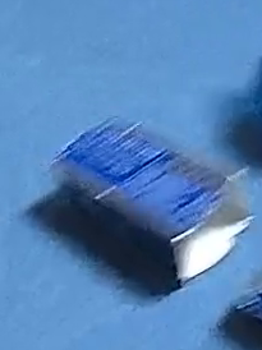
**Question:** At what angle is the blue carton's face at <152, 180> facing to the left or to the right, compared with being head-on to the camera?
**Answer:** 2 degrees left

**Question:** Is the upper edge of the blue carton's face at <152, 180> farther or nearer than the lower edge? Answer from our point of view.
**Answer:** Farther

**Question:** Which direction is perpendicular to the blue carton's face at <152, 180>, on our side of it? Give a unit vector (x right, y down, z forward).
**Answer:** x=-0.04, y=-0.77, z=-0.63

